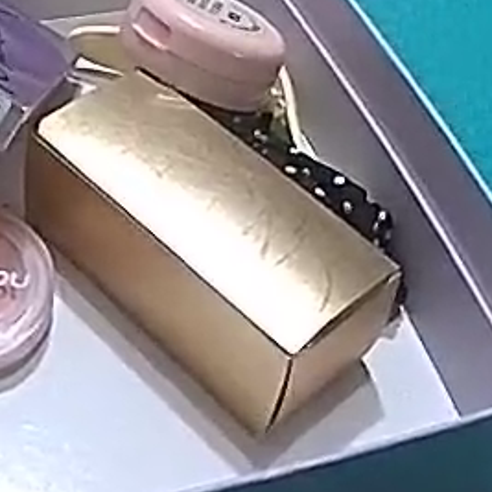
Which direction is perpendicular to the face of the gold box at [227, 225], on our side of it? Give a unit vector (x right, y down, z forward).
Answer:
[0.15, -0.63, -0.76]
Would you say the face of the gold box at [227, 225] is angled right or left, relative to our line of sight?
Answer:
Right.
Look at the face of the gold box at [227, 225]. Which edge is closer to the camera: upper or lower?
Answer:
The lower edge.
